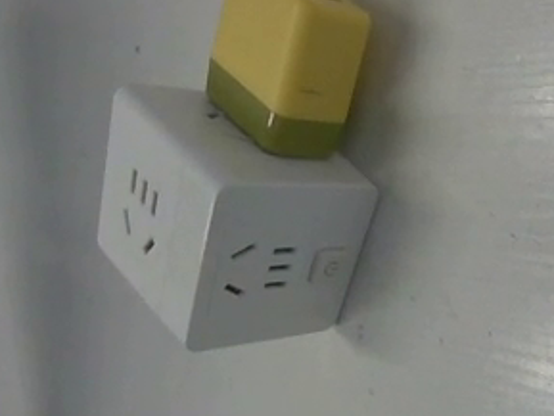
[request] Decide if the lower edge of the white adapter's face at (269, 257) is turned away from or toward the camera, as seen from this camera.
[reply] away from the camera
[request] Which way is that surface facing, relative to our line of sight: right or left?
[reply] right
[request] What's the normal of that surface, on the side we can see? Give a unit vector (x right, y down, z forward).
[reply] x=0.49, y=0.48, z=-0.73
